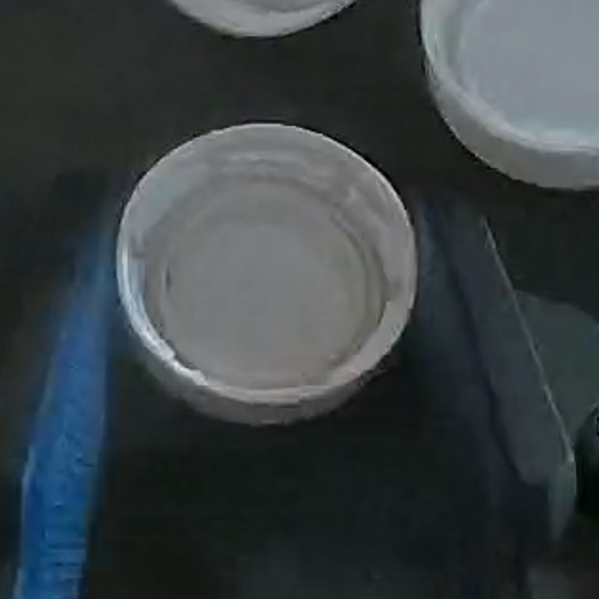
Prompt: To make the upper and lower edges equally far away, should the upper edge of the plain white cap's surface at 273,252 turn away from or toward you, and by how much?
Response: turn it 10° toward me

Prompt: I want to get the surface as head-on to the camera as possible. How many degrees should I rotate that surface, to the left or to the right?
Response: turn it 8° right

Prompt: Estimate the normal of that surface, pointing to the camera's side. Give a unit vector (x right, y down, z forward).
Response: [-0.11, -0.13, -0.99]

